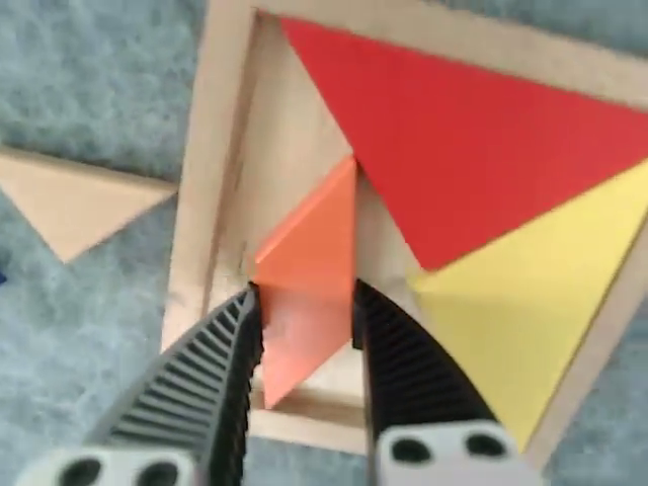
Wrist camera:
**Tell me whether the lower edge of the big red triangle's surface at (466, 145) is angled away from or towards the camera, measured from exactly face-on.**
away

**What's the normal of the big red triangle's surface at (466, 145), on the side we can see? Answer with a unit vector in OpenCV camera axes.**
x=-0.04, y=0.34, z=-0.94

